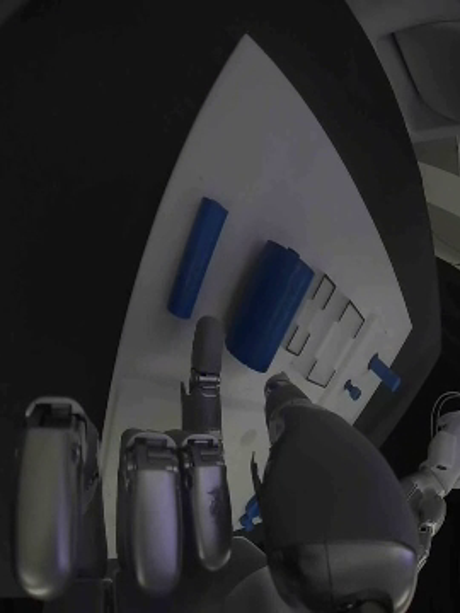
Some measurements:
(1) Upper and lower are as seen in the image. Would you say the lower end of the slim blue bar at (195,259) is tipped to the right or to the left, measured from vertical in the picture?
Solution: To the left
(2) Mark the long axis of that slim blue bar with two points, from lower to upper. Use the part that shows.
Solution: (177,316) and (216,202)
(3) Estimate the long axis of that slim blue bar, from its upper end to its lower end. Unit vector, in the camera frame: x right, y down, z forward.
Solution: [-0.43, 0.89, 0.19]
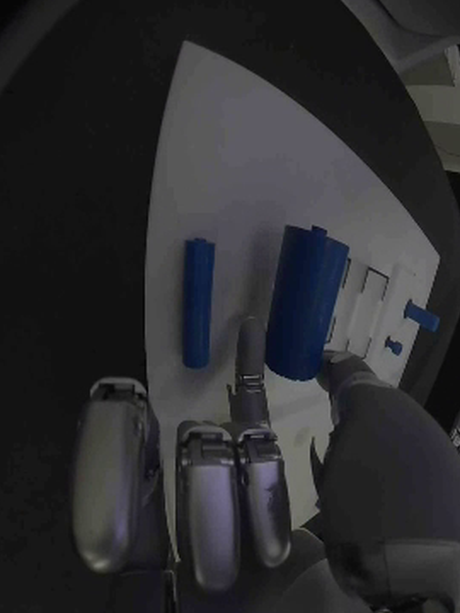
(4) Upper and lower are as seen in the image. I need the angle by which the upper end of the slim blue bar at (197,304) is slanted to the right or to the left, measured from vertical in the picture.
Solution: 3° to the right
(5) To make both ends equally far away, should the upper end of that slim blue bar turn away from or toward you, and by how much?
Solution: Turn it 15° away from me
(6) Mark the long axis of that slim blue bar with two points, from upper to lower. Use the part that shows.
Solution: (202,239) and (195,368)
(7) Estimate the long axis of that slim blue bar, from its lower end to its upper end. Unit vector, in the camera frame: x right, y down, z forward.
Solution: [0.10, -0.96, -0.24]
